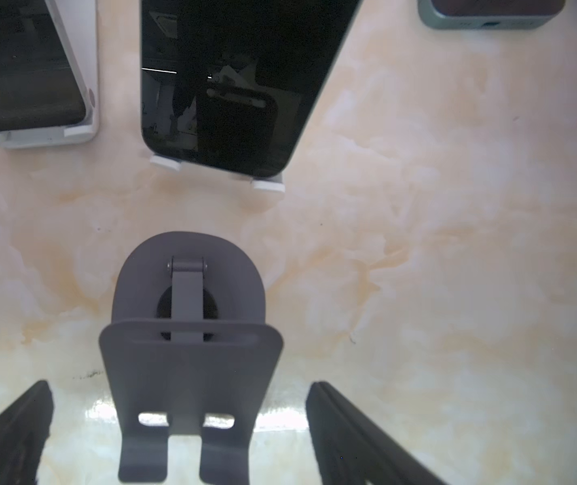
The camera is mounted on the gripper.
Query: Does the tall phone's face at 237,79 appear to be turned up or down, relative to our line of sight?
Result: Down.
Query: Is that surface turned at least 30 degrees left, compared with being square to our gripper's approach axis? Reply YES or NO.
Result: NO
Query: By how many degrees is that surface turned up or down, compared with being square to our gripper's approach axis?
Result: 23 degrees down.
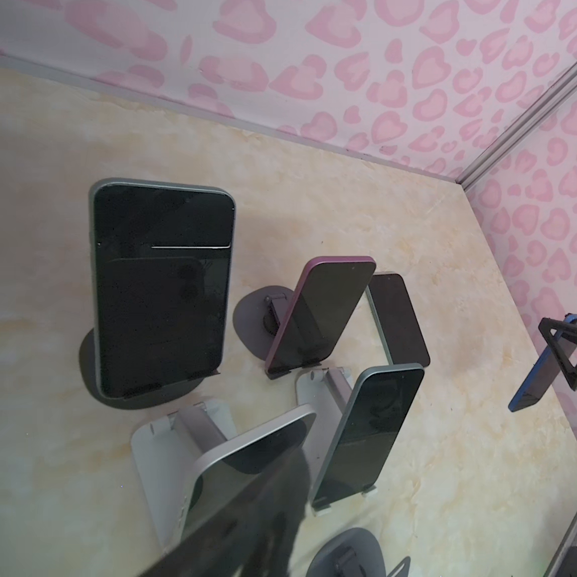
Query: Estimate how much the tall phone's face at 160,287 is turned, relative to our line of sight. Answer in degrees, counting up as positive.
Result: -29
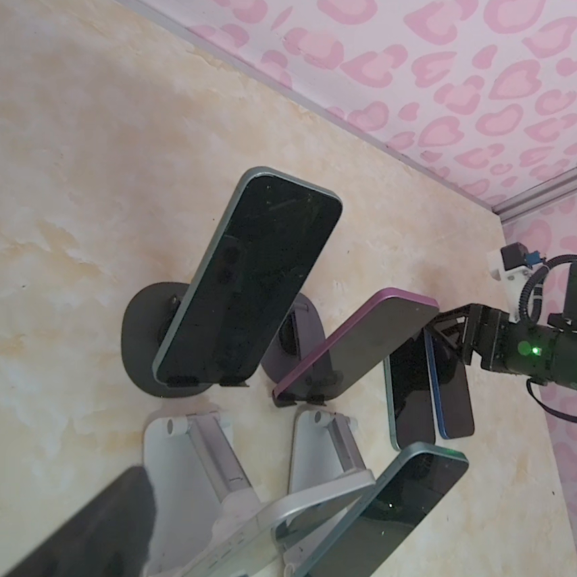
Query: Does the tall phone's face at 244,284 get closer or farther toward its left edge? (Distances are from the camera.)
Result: Closer.
